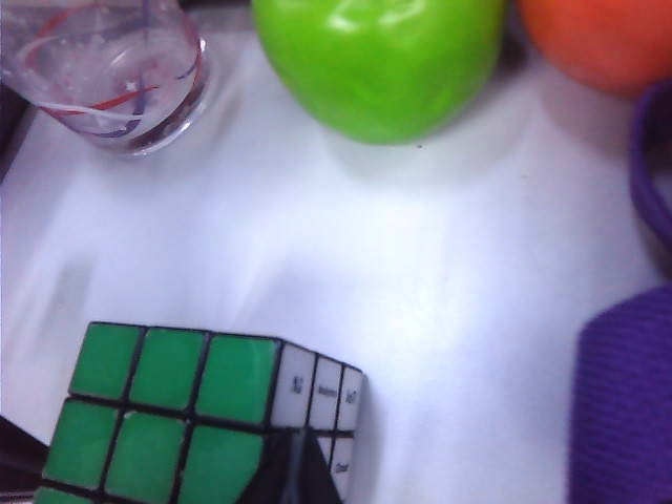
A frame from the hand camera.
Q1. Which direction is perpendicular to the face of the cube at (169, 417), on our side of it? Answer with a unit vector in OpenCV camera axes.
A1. x=-0.31, y=-0.33, z=-0.89

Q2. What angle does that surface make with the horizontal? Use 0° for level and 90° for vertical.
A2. 2 deg

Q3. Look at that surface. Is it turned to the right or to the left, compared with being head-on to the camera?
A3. left

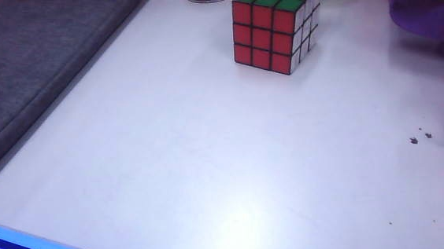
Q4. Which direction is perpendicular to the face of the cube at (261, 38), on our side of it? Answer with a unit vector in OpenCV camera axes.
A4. x=-0.50, y=0.59, z=-0.63

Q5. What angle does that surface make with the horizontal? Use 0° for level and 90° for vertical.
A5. 89 deg

